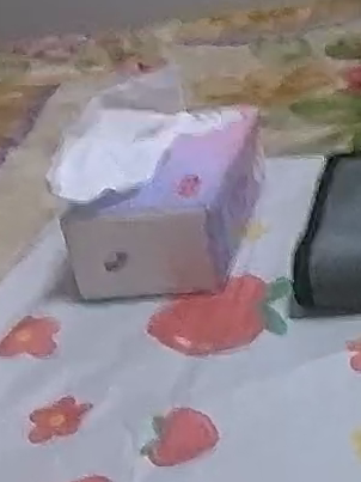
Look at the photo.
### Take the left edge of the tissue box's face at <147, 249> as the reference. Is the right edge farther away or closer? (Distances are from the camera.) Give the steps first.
Normal (right, down, forward): (-0.26, 0.42, -0.87)
Result: Closer.

